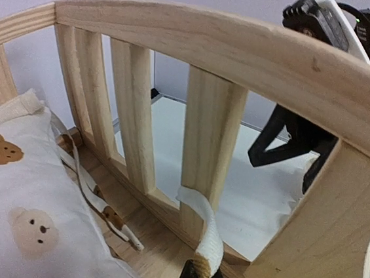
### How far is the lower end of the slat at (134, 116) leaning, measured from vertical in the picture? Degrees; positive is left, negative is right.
-5

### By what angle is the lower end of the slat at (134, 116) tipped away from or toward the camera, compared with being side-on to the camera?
away by 41 degrees

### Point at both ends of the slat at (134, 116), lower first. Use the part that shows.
(144, 194) and (130, 36)

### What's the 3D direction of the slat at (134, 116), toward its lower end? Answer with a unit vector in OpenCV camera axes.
(-0.06, 0.75, 0.66)

